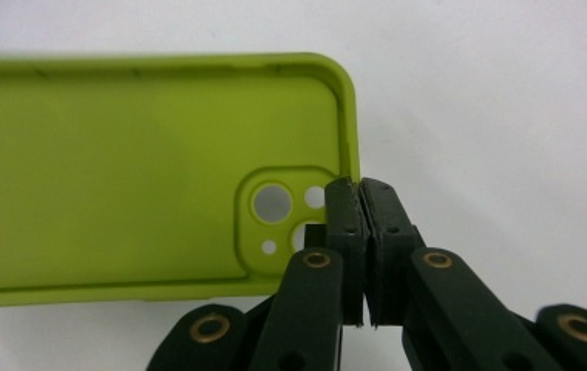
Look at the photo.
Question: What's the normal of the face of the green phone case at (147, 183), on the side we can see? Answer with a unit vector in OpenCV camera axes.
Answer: x=-0.09, y=-0.07, z=-0.99

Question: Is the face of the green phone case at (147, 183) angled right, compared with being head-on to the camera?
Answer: No.

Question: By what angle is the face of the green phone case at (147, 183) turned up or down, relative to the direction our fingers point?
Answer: 22° up.

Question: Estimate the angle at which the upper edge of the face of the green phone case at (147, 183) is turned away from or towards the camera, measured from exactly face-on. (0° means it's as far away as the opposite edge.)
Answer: 5° away.

